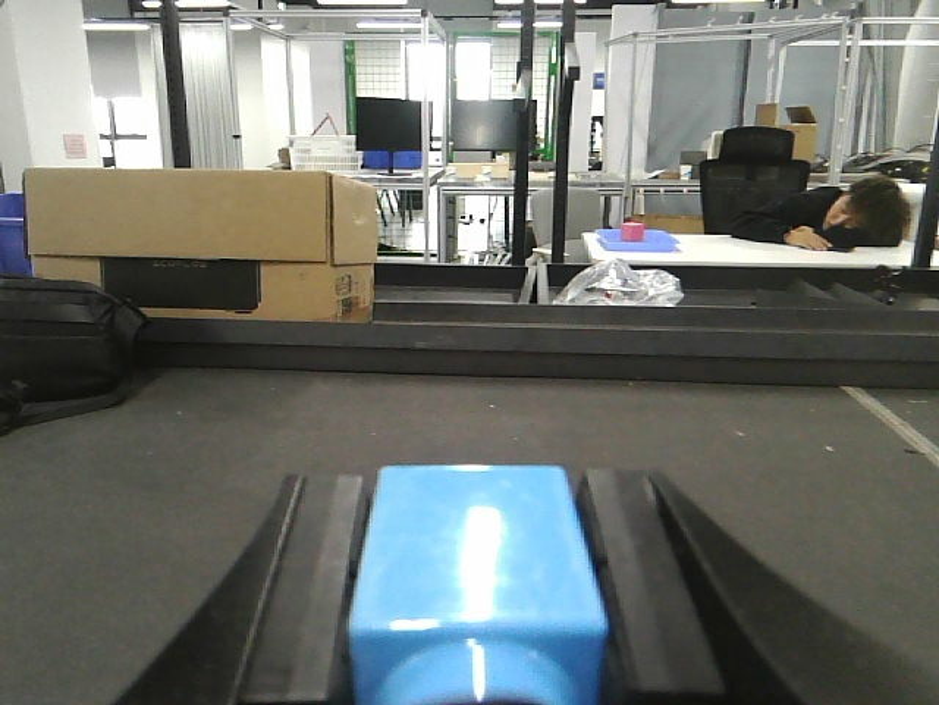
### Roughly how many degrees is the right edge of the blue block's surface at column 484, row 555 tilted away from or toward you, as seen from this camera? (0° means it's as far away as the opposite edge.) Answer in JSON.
{"direction": "away", "degrees": 2}

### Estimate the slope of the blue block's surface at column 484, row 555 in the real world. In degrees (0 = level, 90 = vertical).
5 deg

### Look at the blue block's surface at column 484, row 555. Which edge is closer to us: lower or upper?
the lower edge

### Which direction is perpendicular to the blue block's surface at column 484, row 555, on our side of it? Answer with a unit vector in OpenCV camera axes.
[0.01, -0.93, -0.37]

